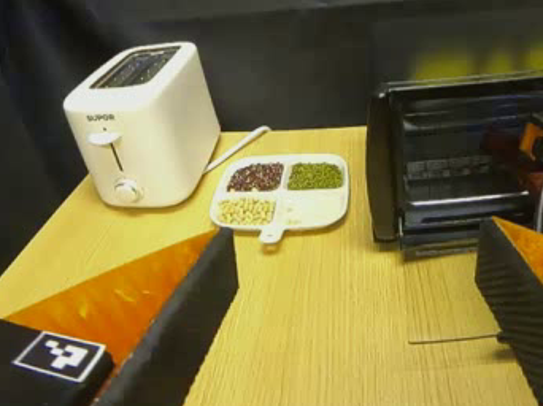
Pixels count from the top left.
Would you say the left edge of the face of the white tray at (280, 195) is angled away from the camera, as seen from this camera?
yes
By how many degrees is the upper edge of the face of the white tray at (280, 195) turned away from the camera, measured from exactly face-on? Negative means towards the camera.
50
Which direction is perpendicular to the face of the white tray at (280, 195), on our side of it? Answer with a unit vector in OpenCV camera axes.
(-0.14, -0.75, -0.65)
